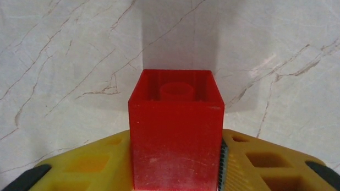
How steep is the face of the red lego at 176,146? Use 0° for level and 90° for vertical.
1°
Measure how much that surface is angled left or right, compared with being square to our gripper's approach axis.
0°
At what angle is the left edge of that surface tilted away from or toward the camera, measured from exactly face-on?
0°
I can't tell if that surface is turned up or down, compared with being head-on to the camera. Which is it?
Down
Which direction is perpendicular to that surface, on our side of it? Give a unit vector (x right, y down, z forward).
(-0.02, 0.44, -0.90)
